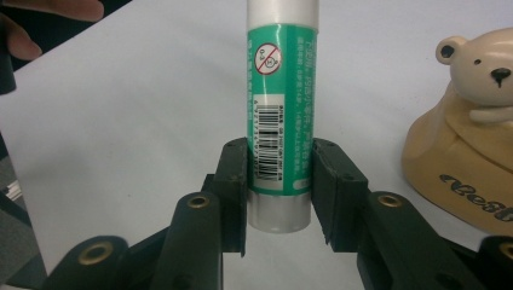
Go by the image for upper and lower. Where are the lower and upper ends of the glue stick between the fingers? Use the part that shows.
(278, 232) and (282, 0)
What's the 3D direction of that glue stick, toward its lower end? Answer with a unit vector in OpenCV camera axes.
[0.00, 0.99, 0.14]
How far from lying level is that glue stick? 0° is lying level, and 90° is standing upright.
39°
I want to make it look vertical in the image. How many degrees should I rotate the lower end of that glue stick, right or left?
turn it 1° right
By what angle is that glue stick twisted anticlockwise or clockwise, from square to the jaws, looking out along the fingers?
0°
